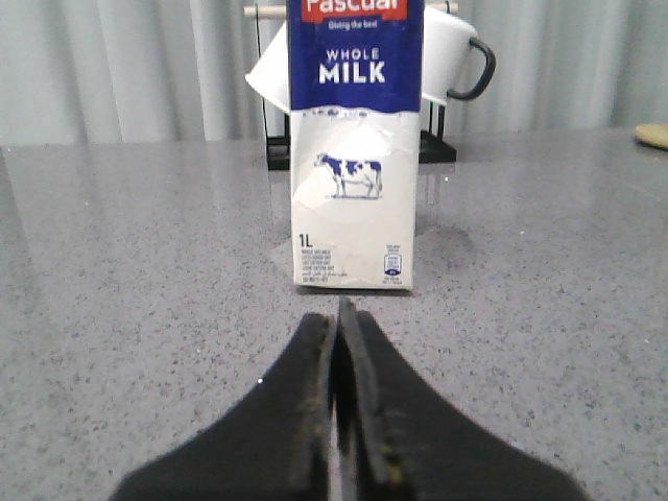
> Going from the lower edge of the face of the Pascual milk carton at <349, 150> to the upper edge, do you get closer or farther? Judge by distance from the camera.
closer
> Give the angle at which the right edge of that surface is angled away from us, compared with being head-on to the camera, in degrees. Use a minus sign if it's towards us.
-4
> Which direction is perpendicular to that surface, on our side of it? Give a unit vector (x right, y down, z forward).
x=-0.09, y=0.37, z=-0.92
